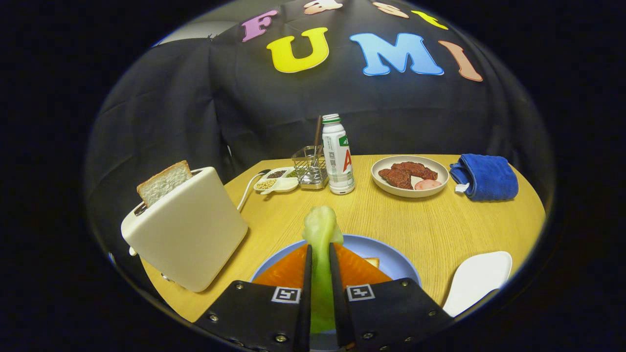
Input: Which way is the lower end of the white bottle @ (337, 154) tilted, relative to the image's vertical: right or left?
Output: right
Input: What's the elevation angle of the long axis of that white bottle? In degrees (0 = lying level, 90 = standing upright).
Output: 82°
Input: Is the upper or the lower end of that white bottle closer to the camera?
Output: the upper end
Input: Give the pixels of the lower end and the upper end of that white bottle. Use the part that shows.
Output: (344, 194) and (328, 114)
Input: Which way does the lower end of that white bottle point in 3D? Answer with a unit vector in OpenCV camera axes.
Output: [0.20, 0.93, 0.32]
